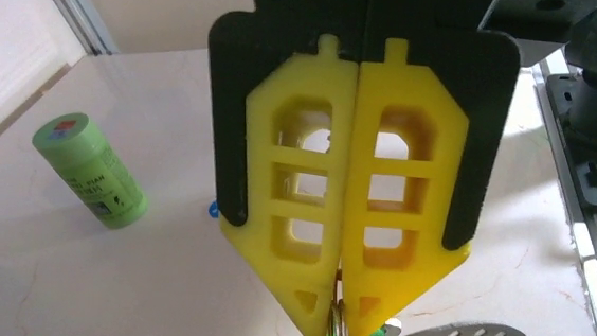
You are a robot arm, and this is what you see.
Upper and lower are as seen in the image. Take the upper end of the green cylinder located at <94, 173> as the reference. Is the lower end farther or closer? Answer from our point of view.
farther
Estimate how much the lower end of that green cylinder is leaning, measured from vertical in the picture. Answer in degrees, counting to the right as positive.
39
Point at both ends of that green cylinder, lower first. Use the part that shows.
<133, 221> and <51, 121>
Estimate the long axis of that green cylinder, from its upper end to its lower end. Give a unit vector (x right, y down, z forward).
x=0.25, y=0.74, z=0.63
